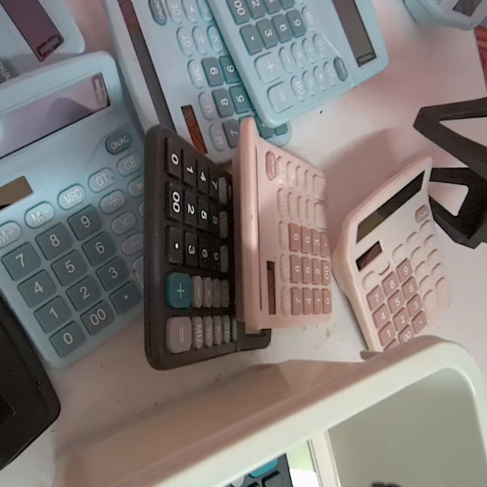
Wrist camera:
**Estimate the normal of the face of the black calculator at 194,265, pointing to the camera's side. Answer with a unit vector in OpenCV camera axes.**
(0.88, -0.06, -0.47)

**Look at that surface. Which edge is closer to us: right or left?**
left

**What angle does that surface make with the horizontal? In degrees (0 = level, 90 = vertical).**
28 deg

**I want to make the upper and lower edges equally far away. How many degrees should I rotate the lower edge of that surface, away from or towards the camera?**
turn it away from the camera by 4 deg

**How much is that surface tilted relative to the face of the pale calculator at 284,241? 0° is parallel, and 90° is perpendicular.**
6 deg

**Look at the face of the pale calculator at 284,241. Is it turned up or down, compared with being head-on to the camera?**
up

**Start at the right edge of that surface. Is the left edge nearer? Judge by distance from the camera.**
yes

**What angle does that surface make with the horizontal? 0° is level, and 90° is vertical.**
22 deg

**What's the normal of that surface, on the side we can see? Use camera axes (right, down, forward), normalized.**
(0.82, -0.09, -0.56)

